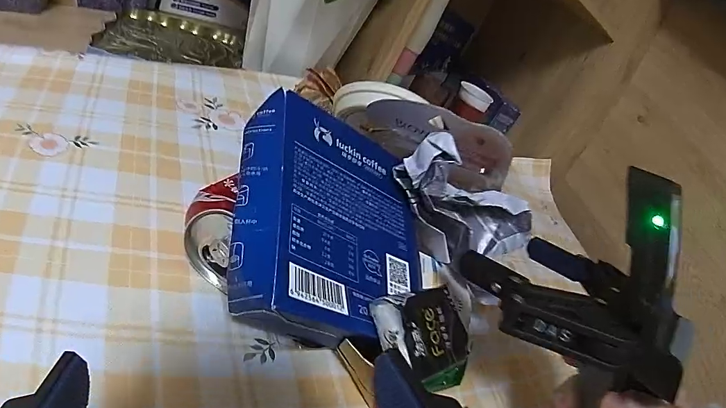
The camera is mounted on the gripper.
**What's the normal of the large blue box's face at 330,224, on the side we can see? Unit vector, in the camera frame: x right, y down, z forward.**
[0.71, -0.45, -0.54]

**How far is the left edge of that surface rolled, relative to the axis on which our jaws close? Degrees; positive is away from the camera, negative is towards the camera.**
-29

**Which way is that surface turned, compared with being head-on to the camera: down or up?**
up

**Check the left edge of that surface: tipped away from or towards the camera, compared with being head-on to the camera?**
towards

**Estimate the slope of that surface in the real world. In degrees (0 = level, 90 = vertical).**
20°

